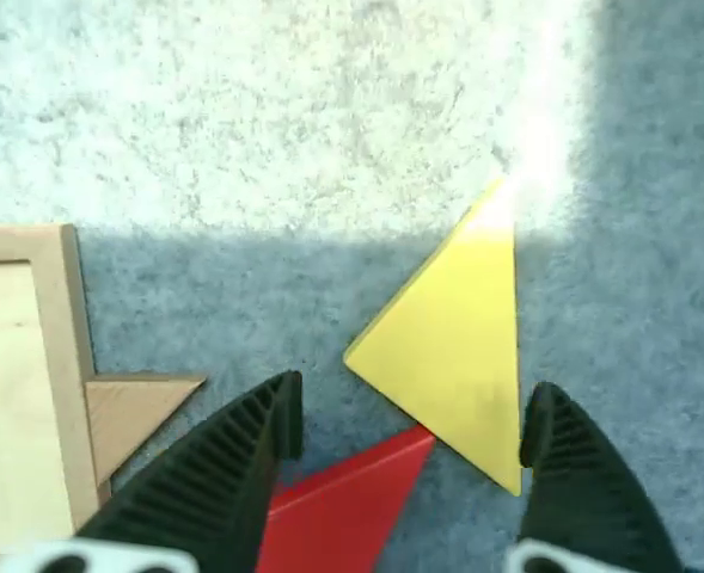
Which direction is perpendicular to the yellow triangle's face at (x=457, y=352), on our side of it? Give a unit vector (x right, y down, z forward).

x=0.04, y=0.19, z=-0.98

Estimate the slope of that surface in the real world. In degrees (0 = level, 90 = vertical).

2 degrees

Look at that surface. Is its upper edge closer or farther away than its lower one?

closer

